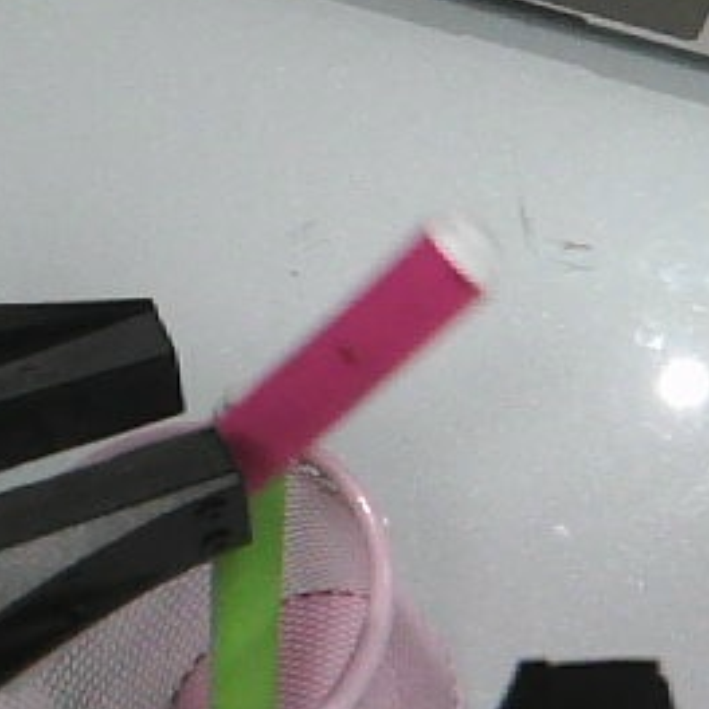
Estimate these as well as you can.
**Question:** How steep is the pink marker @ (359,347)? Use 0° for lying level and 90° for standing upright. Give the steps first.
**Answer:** Ends: left (226,468); right (484,234)
Axis, right to left (right, down, forward): [-0.55, 0.53, 0.64]
Up: [-0.26, -0.52, -0.81]
Result: 41 degrees.

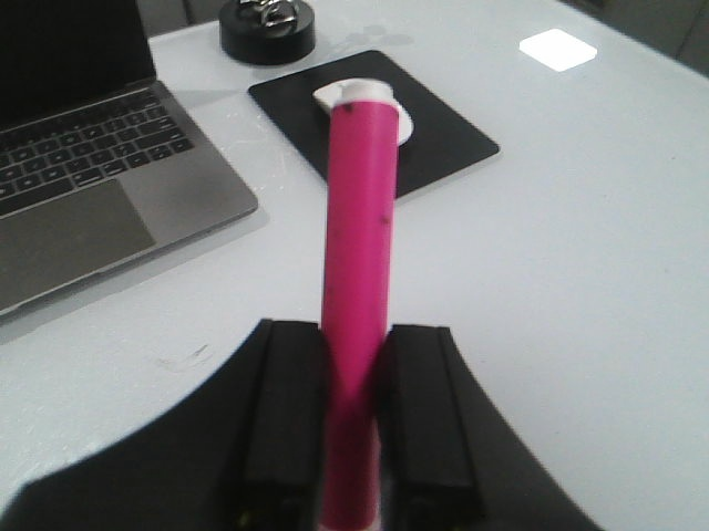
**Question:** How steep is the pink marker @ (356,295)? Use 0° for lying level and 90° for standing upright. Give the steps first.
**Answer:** Ends: upper (364,79); lower (348,530)
Axis, lower to upper (right, down, forward): [0.04, -1.00, -0.05]
Up: [0.04, -0.63, -0.78]
Result: 42 degrees.

